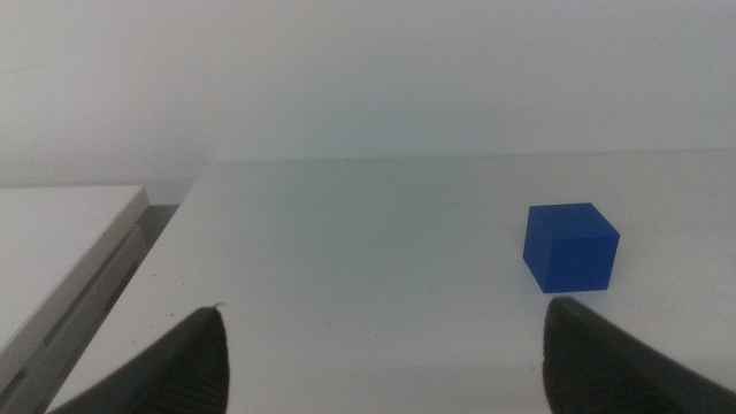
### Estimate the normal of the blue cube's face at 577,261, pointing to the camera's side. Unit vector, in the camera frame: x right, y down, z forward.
x=0.04, y=0.49, z=-0.87

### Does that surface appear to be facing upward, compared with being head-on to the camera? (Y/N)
N

